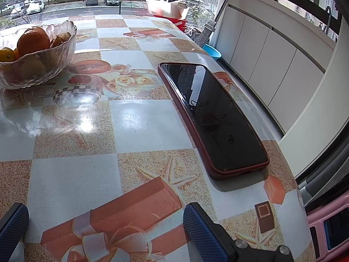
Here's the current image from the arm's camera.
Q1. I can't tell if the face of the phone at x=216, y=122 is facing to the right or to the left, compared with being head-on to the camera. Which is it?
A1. to the right

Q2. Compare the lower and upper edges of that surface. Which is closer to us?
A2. the lower edge

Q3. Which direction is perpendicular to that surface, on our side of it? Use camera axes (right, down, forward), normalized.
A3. (0.24, -0.66, -0.72)

